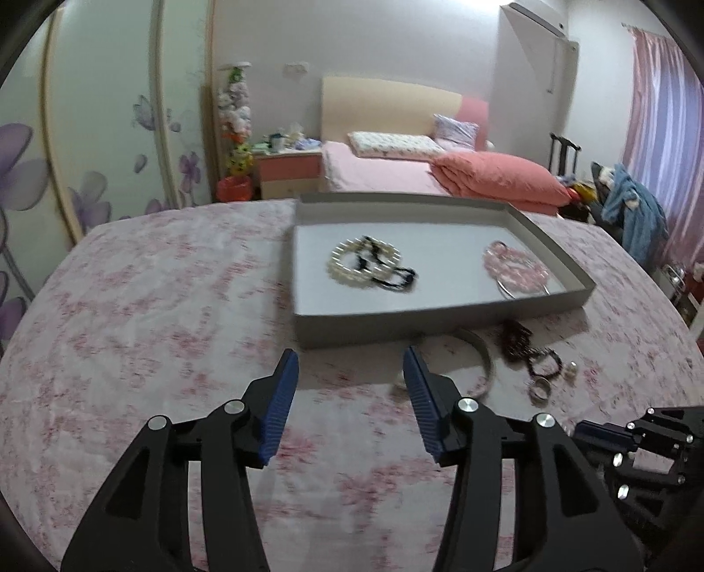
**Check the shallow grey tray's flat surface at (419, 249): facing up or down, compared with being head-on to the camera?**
up

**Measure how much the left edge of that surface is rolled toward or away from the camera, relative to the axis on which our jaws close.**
toward by 3°

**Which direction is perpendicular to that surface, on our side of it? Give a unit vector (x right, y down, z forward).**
(0.06, -0.74, -0.67)

